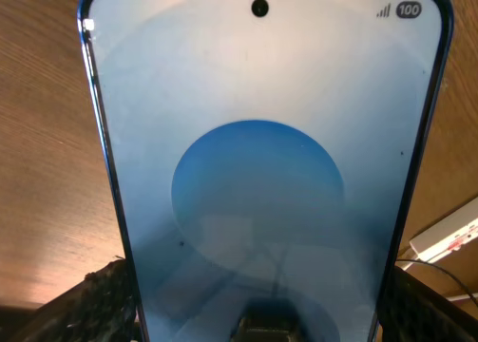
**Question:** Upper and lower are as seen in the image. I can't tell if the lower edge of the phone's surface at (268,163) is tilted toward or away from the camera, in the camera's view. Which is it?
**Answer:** Away

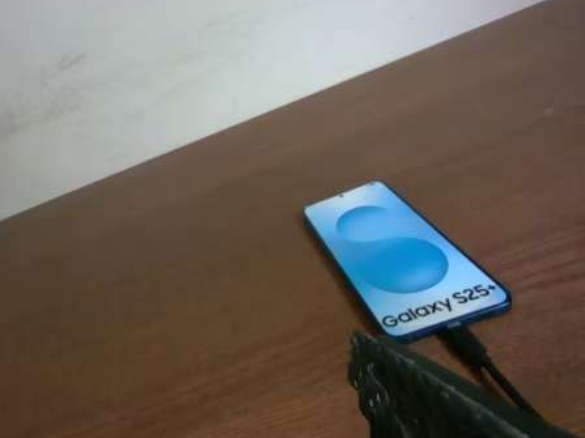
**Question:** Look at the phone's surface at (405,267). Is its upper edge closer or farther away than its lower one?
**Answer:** Farther away

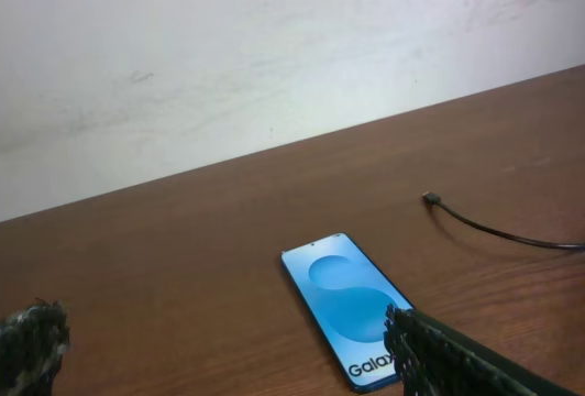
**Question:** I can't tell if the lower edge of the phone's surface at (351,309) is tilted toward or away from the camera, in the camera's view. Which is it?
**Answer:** Toward

